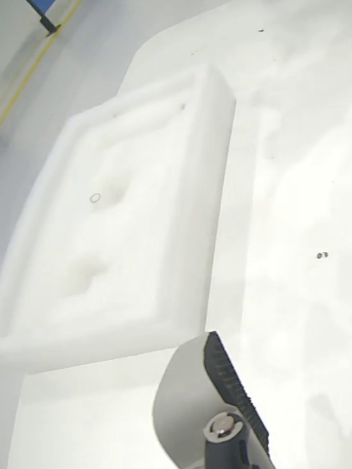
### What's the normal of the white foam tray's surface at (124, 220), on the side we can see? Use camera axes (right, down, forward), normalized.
[-0.66, -0.55, -0.51]

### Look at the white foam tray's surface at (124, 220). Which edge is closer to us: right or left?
The right edge

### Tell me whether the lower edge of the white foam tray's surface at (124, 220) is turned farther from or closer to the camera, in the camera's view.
Closer to the camera

